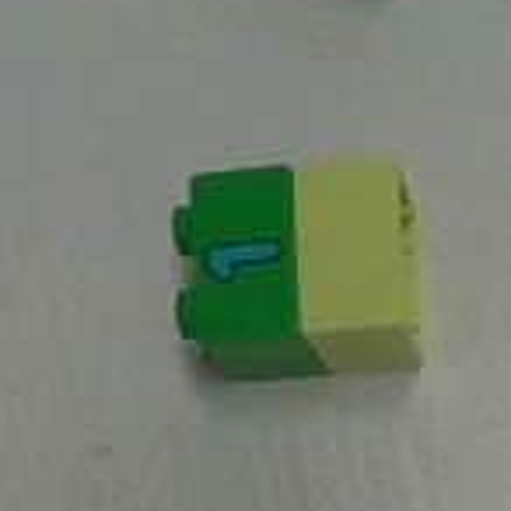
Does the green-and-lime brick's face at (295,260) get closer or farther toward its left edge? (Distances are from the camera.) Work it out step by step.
Normal (right, down, forward): x=-0.23, y=-0.32, z=-0.92
Result: farther
